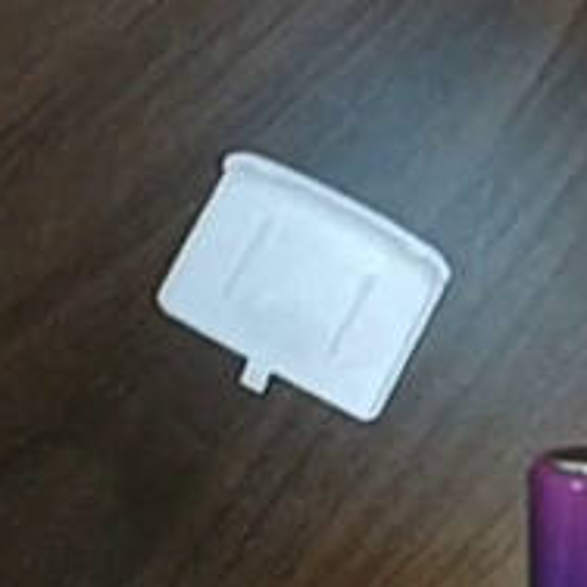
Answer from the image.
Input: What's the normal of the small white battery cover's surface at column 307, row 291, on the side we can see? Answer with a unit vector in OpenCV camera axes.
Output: x=-0.11, y=-0.09, z=-0.99
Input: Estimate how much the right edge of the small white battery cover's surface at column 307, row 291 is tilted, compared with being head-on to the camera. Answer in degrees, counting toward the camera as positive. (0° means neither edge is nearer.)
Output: 5
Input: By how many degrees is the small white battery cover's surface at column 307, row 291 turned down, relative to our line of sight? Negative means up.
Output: -5
